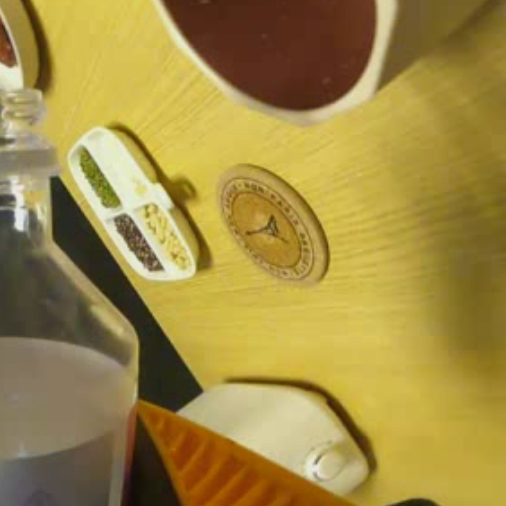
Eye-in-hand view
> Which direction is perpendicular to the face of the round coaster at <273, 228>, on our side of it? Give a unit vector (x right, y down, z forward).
x=-0.74, y=0.48, z=-0.47
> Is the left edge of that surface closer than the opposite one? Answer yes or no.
No.
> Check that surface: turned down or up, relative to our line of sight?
Down.
